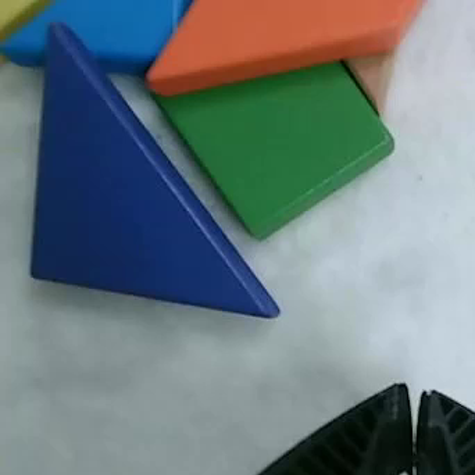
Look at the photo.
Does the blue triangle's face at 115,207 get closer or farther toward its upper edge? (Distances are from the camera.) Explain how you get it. Normal (right, down, forward): [-0.30, -0.18, -0.94]
Result: farther
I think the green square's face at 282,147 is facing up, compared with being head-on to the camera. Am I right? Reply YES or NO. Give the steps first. Normal (right, down, forward): [-0.27, -0.23, -0.93]
Result: YES
